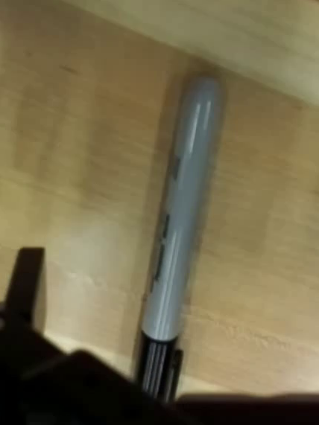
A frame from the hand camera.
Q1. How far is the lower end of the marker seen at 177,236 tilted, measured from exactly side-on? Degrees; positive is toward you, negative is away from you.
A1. -21

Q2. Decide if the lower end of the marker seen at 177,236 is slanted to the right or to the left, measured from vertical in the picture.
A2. Left

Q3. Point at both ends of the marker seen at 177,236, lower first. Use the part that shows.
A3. 147,397 and 206,77

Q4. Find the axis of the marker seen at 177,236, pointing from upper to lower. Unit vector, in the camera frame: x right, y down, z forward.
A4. (-0.16, 0.94, 0.30)

